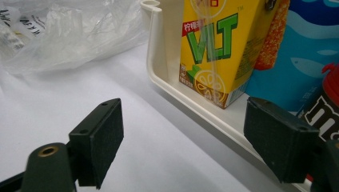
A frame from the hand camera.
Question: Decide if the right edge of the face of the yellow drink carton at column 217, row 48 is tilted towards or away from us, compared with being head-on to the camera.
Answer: towards

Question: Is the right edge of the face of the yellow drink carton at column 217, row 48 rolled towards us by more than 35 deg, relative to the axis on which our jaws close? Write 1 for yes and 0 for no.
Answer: 1

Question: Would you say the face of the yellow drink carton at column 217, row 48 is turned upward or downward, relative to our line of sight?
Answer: down

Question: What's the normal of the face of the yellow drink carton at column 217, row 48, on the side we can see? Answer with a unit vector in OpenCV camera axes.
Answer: (-0.69, 0.43, -0.57)

